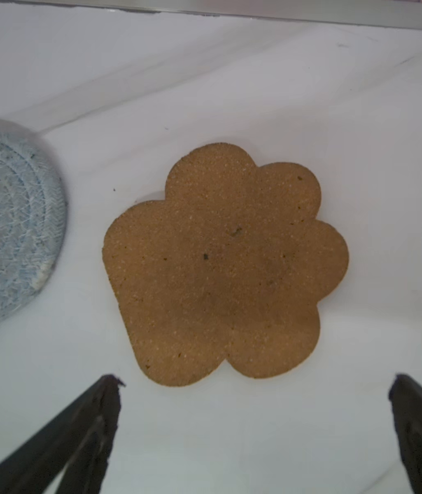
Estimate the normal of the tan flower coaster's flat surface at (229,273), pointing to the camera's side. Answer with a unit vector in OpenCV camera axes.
(-0.13, -0.09, -0.99)
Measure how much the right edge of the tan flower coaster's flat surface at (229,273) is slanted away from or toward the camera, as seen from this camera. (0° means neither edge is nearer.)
4° toward
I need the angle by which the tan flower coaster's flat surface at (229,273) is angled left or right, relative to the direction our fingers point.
2° right
